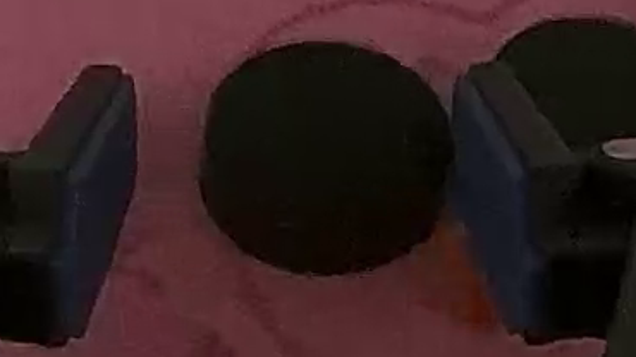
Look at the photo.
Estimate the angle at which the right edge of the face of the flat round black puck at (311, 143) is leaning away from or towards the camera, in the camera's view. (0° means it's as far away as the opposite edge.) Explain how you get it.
Normal (right, down, forward): [0.04, -0.53, -0.84]
Result: 3 degrees away
